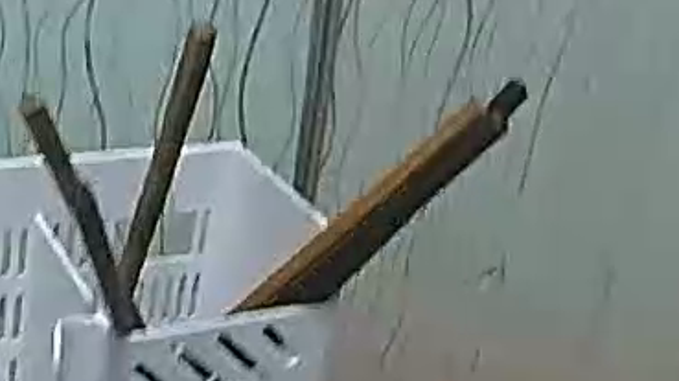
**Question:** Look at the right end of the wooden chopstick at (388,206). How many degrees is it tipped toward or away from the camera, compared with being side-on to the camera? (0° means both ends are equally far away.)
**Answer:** toward by 17°

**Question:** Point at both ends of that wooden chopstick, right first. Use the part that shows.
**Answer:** (523,84) and (249,325)

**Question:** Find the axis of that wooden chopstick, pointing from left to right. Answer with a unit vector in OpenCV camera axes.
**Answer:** [0.72, -0.63, -0.31]

